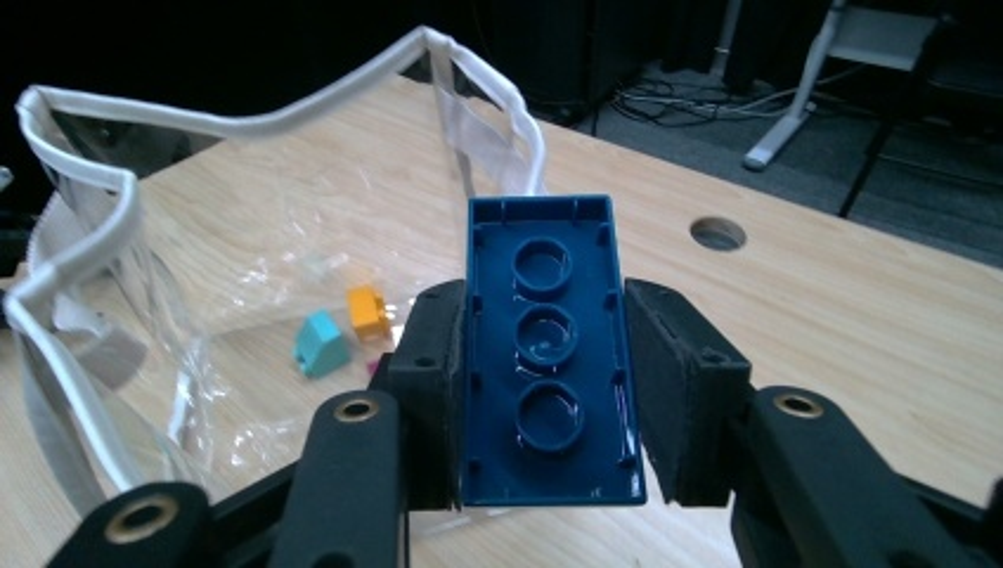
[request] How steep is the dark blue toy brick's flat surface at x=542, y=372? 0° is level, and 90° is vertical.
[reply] 16°
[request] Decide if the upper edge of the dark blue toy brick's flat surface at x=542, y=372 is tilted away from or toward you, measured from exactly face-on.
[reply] away
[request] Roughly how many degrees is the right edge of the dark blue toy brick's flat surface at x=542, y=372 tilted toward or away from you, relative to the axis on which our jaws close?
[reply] 3° toward
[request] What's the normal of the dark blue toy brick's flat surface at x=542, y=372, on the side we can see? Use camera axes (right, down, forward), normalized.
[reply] x=-0.05, y=-0.49, z=-0.87
